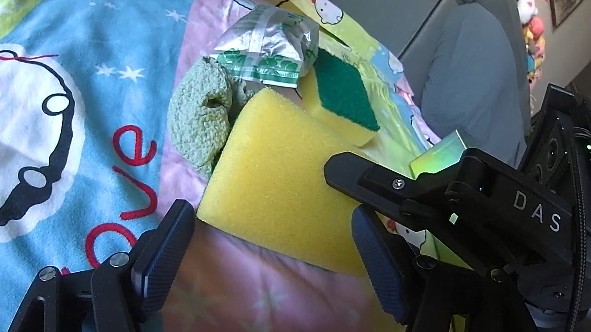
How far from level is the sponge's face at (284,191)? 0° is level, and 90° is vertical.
39°.
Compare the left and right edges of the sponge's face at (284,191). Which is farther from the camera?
Right.
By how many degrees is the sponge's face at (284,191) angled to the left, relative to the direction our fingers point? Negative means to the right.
-20
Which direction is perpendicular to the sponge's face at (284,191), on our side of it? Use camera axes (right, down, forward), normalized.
(0.40, 0.02, -0.92)
